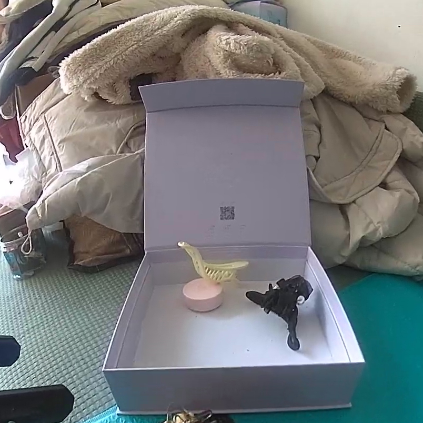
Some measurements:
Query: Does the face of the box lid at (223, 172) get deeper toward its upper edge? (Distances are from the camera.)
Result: Yes
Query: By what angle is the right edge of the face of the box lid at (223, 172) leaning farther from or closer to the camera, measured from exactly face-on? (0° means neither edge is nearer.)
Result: Closer by 1°
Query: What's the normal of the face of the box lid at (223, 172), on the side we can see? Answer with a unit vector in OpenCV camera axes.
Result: (-0.05, -0.26, -0.97)
